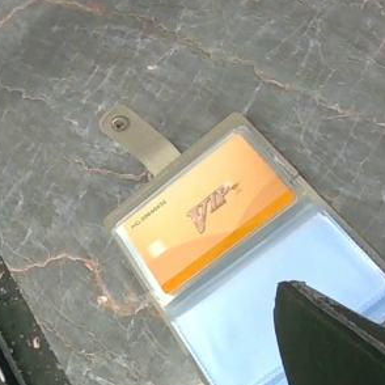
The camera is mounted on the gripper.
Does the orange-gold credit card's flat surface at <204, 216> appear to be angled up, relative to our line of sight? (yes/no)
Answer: Yes
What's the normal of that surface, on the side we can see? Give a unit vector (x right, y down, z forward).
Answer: x=-0.35, y=-0.41, z=-0.84
